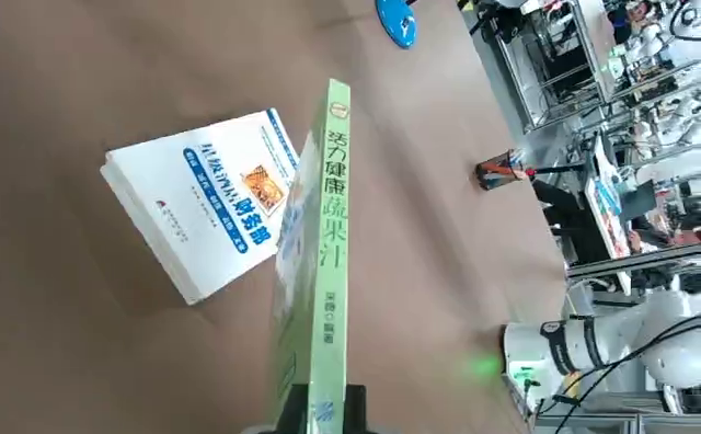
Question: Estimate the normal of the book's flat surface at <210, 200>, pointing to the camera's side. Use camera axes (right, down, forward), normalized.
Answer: [0.69, -0.32, -0.65]

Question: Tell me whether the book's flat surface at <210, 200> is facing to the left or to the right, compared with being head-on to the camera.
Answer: right

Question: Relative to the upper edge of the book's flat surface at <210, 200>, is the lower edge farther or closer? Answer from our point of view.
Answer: closer

